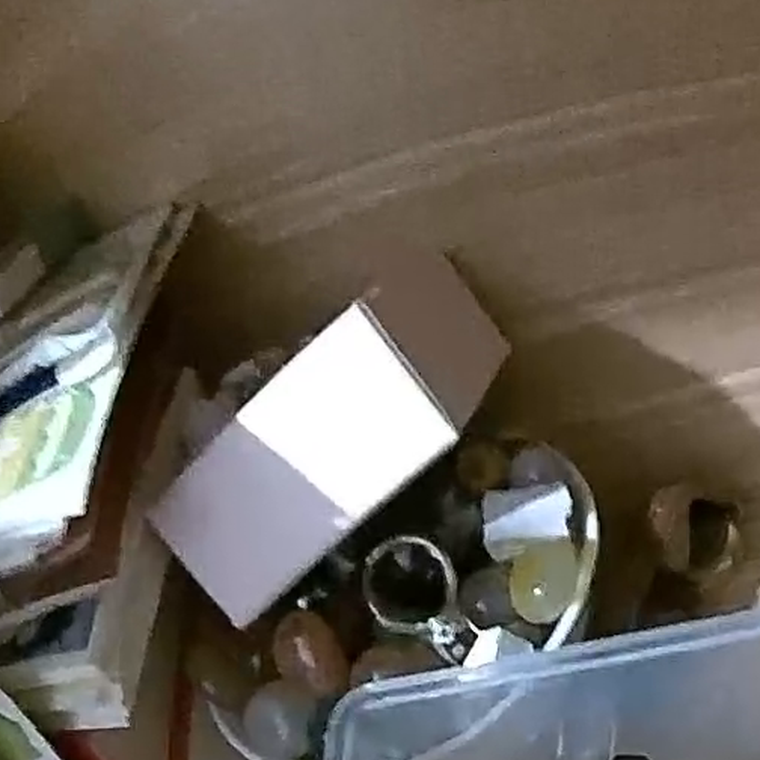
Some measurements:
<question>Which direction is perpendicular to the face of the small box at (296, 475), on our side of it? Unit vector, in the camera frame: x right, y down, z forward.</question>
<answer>(-0.24, 0.30, -0.92)</answer>
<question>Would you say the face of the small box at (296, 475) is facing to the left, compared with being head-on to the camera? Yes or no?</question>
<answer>Yes</answer>
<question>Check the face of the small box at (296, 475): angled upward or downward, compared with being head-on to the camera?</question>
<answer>Downward</answer>
